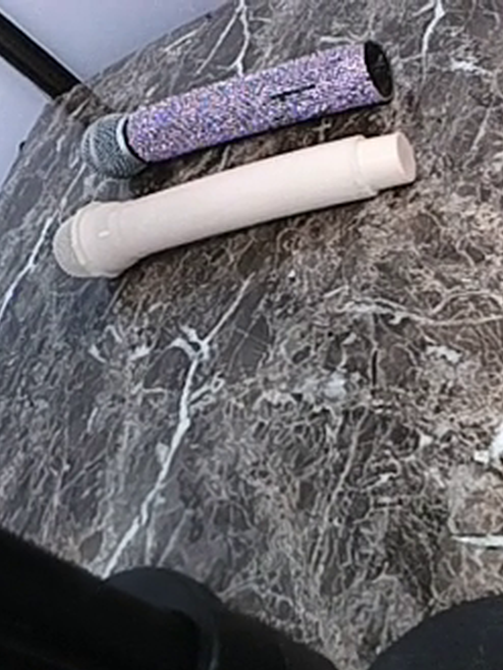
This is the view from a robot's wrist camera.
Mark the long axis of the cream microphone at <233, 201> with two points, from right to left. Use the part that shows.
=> <414, 157> and <55, 256>
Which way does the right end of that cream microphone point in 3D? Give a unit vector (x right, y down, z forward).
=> x=0.83, y=-0.13, z=-0.54
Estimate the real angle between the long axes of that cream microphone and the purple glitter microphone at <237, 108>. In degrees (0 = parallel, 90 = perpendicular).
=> 7 degrees
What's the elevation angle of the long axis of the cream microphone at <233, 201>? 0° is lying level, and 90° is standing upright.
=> 4 degrees
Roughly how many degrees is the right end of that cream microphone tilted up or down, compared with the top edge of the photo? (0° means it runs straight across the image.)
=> 16 degrees up
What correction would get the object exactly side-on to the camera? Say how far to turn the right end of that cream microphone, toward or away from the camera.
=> Turn it 34 degrees away from the camera
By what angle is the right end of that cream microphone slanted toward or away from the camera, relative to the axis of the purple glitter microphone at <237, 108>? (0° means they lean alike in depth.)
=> 6 degrees away from the camera
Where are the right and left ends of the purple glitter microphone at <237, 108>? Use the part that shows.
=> <391, 68> and <86, 160>
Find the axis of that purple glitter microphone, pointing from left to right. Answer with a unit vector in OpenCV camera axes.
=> x=0.79, y=-0.04, z=-0.62
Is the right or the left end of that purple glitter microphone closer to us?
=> The right end
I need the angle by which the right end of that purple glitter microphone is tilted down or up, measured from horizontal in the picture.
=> 17 degrees up
